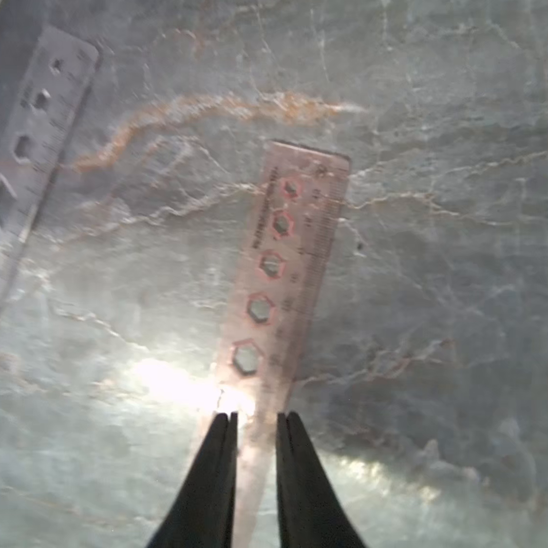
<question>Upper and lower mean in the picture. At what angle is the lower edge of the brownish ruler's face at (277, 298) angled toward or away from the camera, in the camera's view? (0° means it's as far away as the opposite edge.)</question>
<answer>Away from the camera by 7°</answer>
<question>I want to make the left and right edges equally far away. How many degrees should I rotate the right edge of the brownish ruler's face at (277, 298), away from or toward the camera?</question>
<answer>Turn it away from the camera by 8°</answer>
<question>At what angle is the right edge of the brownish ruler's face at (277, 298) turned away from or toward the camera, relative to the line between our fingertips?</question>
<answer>Toward the camera by 12°</answer>
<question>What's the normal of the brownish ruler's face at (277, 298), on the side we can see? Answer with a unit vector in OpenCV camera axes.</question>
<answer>(-0.14, 0.05, -0.99)</answer>
